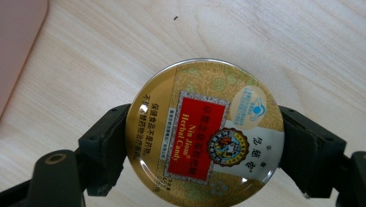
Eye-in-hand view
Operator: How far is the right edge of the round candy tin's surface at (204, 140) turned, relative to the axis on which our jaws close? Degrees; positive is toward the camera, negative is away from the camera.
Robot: 2
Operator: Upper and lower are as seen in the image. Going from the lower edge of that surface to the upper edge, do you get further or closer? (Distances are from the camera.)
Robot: Closer.
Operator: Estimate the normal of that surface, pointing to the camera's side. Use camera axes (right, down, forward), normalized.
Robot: [-0.03, 0.17, -0.98]
